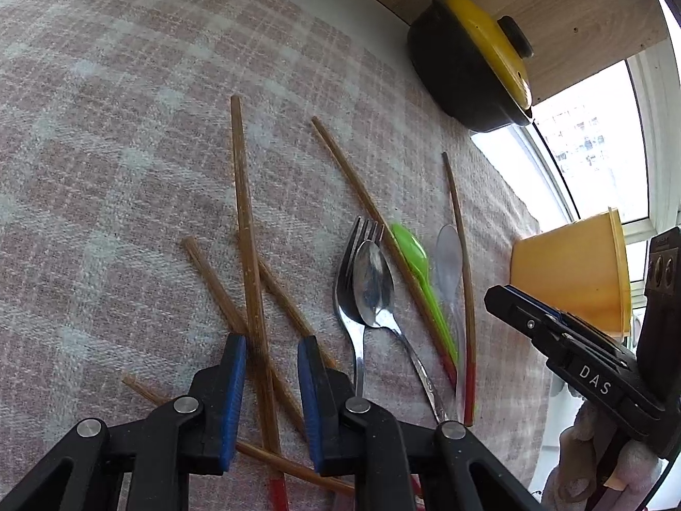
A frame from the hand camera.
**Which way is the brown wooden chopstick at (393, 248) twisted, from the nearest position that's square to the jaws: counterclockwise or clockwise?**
counterclockwise

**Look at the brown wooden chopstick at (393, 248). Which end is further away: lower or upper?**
lower

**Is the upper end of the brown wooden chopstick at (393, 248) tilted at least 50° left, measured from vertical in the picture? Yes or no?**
no

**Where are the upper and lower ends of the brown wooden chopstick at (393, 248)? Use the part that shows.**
(313, 117) and (456, 387)

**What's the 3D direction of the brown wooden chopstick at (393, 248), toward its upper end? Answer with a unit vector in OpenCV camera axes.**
x=-0.50, y=-0.84, z=-0.22

